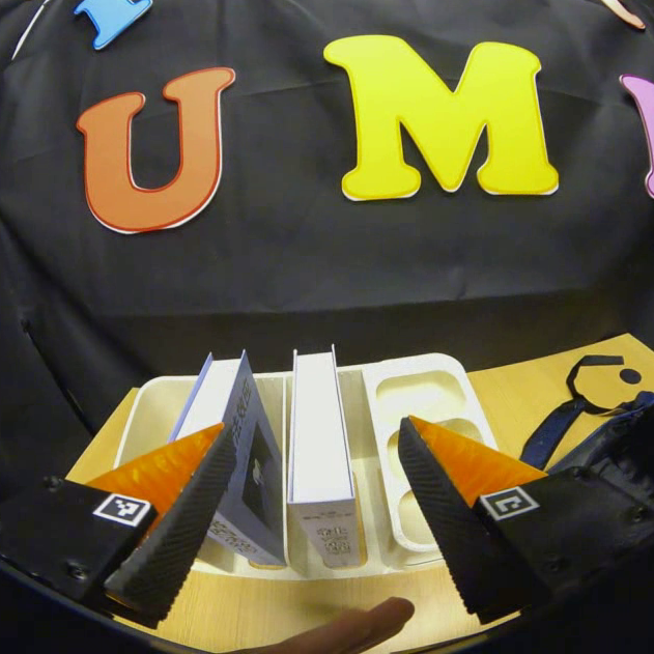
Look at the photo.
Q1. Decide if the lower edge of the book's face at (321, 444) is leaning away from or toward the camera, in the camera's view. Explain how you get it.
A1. Normal (right, down, forward): [-0.09, -0.89, -0.44]
Result: toward

